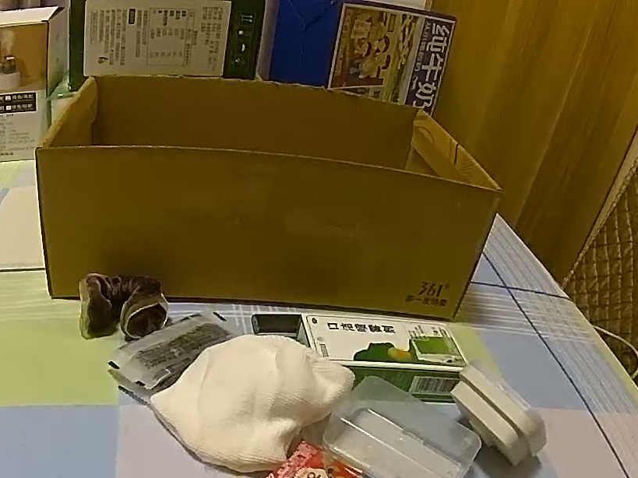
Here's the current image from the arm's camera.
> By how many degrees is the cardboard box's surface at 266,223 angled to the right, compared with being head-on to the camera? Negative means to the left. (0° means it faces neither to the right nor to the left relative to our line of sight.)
5
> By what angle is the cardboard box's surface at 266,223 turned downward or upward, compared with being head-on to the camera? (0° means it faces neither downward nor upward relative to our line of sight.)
Downward by 29°.
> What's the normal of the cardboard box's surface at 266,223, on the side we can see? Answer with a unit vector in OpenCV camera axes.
x=0.14, y=0.51, z=-0.85
